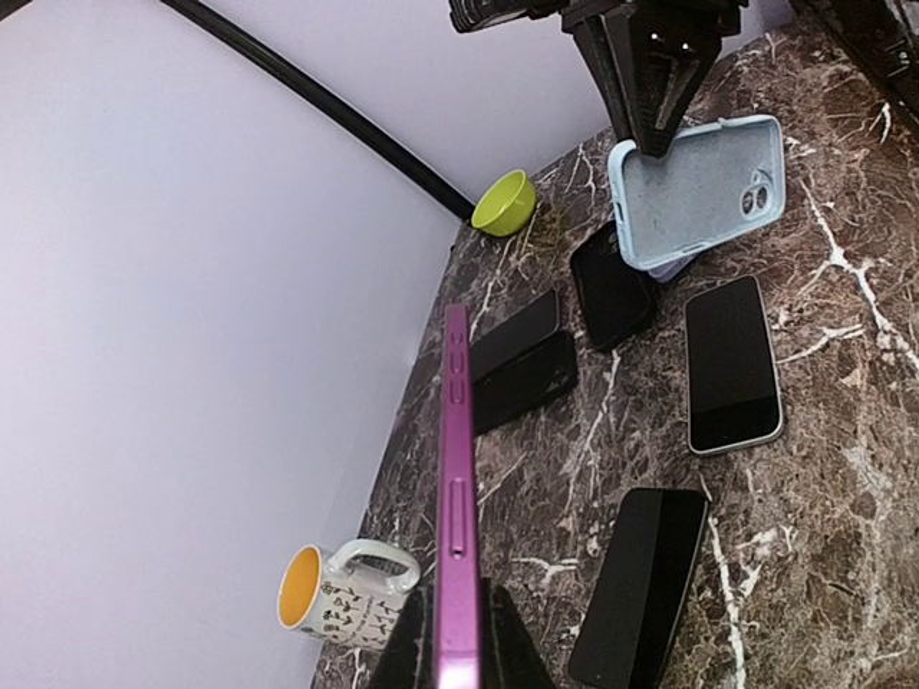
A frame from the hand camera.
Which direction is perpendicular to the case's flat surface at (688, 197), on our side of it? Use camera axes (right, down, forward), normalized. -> x=0.28, y=0.39, z=-0.87
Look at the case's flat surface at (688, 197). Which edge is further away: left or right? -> right
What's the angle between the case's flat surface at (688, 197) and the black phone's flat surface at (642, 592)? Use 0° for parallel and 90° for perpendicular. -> 89°
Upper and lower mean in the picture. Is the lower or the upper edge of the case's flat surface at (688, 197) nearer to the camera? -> upper
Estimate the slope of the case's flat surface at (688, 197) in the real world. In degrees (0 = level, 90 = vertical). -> 89°
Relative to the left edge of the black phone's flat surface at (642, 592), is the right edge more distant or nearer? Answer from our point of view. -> nearer
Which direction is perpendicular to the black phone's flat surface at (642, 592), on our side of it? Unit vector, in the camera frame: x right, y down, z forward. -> x=-0.73, y=-0.52, z=-0.45
